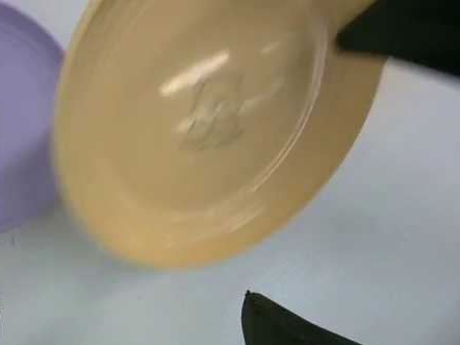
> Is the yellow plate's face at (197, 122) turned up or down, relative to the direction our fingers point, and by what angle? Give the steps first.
Normal (right, down, forward): [0.60, 0.36, -0.72]
Fingers: [-0.16, -0.63, 0.76]
Result: 16 degrees up
